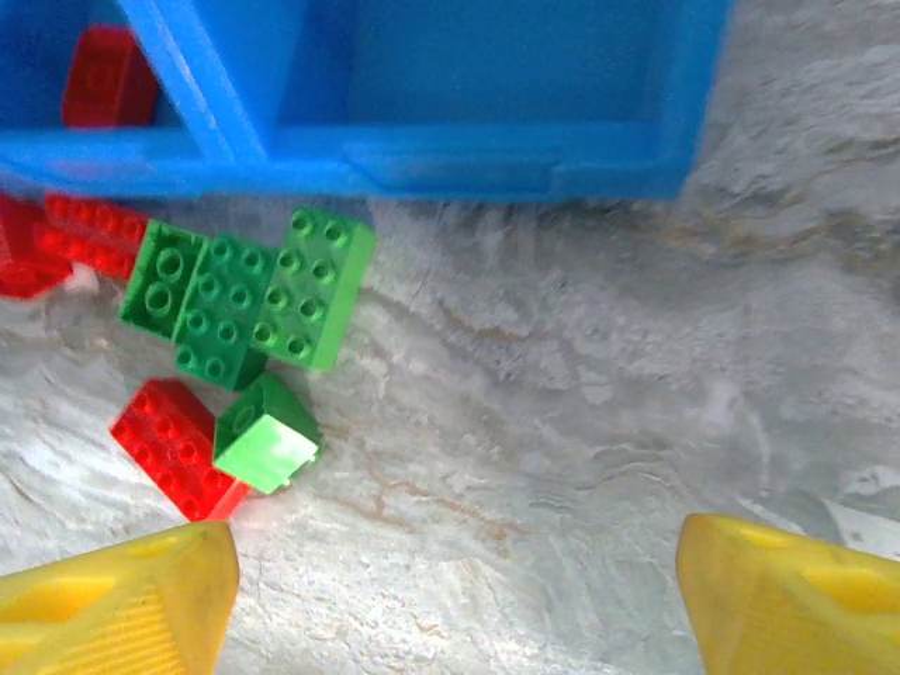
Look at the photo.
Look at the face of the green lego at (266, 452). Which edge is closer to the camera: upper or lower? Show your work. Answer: Normal (right, down, forward): [0.27, 0.45, -0.85]
Result: the upper edge
